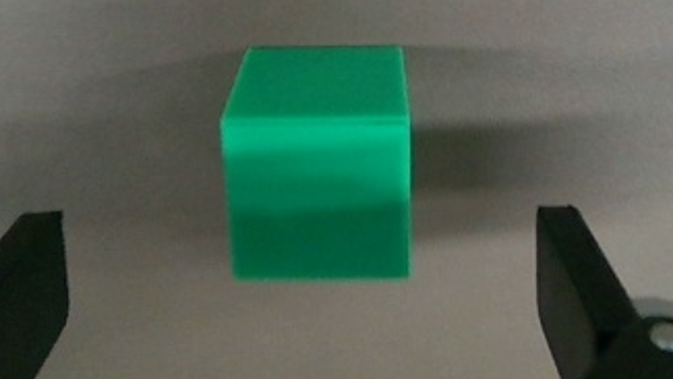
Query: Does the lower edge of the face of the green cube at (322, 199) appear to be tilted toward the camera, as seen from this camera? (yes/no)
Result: no
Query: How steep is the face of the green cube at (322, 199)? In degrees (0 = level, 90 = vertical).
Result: 2°
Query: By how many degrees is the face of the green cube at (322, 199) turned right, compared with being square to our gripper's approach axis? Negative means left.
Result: -2
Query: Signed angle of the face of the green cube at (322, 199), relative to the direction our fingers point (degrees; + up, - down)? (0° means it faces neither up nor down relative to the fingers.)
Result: -6
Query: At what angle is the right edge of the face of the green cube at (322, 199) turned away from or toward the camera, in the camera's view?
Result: 5° toward
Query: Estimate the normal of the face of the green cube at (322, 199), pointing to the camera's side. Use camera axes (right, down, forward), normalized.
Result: x=-0.05, y=0.51, z=-0.86
